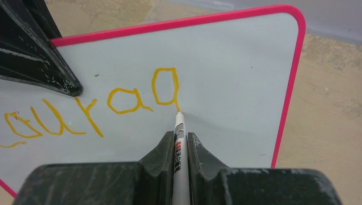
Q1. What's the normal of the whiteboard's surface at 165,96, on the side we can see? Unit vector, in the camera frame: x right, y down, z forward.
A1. [0.07, 0.51, -0.86]

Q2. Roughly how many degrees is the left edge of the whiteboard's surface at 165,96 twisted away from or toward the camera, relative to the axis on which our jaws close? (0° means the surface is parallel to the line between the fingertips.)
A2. 5° toward the camera

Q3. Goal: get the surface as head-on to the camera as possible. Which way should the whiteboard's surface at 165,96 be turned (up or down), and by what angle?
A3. turn it 29° up

